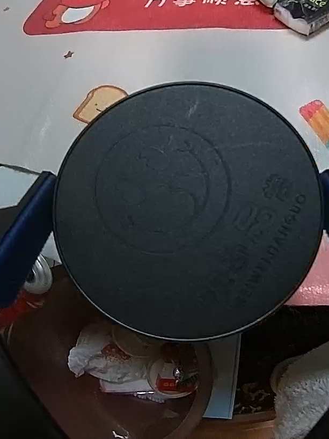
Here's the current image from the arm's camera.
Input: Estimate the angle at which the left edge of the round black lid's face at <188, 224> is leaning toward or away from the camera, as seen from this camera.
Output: 3 degrees away
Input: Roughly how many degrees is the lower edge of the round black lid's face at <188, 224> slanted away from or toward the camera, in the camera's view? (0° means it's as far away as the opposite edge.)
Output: 4 degrees toward
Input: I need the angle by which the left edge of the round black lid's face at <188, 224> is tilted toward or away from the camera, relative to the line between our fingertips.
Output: 3 degrees away
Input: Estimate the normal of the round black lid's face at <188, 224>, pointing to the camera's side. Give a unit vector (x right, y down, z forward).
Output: (-0.12, -0.09, -0.99)
